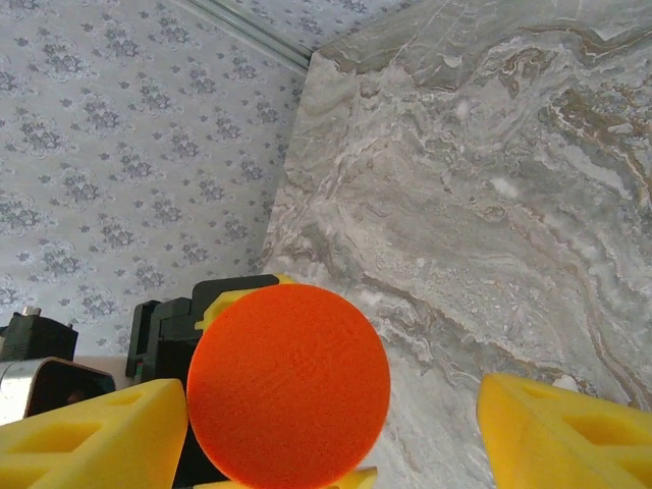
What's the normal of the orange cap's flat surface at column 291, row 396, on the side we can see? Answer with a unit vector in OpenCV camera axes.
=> x=0.03, y=-0.37, z=-0.93
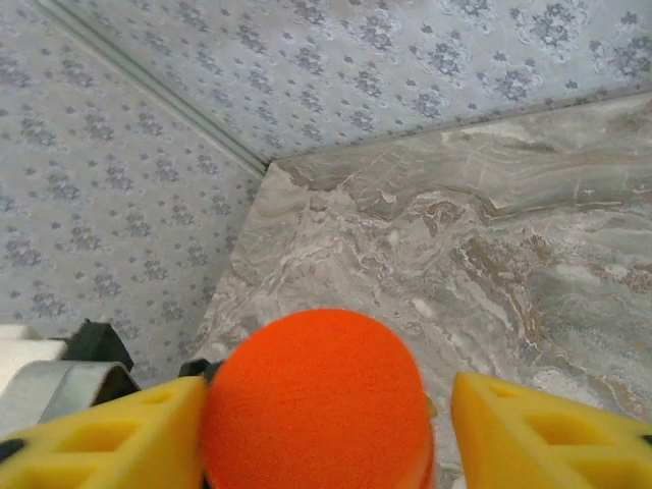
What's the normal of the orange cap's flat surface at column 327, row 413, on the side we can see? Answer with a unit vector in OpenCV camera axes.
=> x=0.03, y=-0.68, z=-0.73
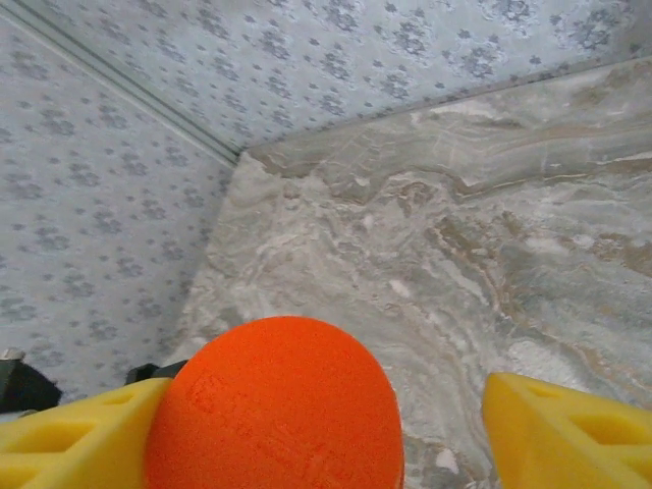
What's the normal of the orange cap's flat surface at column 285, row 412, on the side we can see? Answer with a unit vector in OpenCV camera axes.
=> x=0.01, y=-0.59, z=-0.81
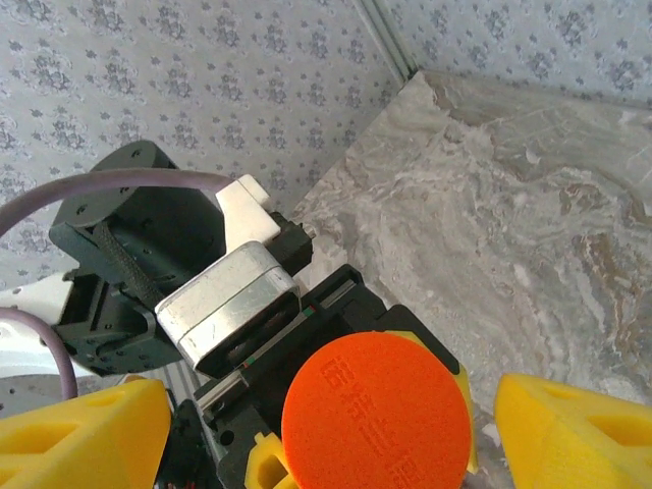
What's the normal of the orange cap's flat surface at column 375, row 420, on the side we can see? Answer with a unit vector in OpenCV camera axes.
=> x=-0.08, y=-0.50, z=-0.86
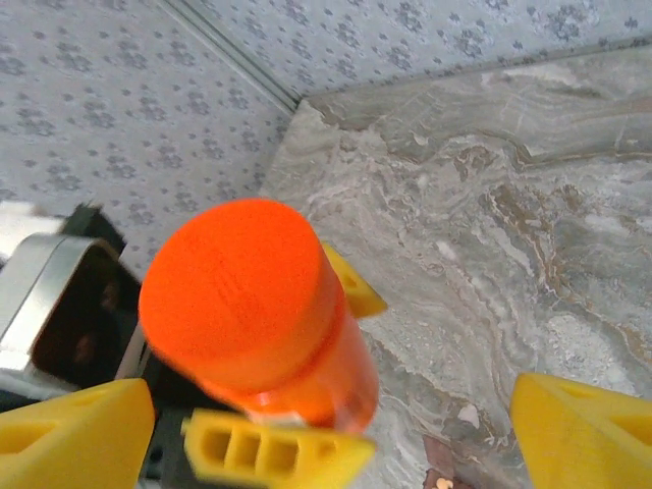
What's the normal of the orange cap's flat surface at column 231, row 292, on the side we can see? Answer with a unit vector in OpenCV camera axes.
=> x=-0.21, y=-0.54, z=-0.81
